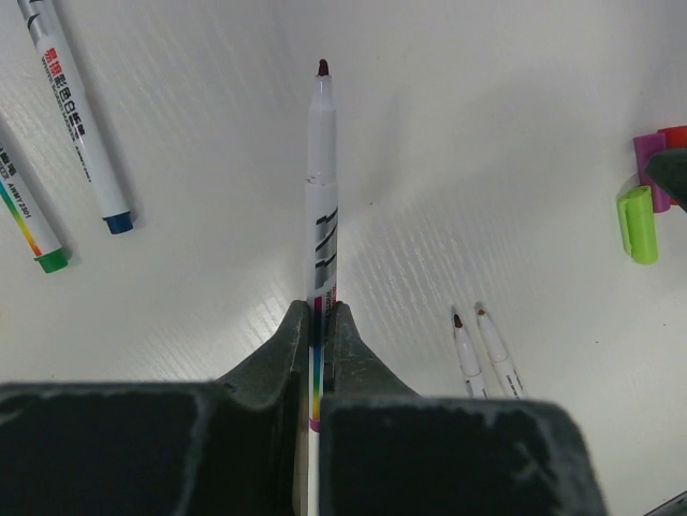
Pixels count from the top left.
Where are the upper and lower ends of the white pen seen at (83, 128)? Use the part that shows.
(34, 0) and (120, 233)

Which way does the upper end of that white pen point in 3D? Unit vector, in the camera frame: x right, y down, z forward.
(-0.19, -0.93, -0.31)

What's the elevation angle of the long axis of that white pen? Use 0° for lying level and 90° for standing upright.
0 degrees

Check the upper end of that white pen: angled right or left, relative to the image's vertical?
left

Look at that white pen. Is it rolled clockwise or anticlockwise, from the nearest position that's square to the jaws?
anticlockwise

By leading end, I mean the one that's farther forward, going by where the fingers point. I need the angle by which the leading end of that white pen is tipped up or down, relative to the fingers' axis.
up by 59 degrees

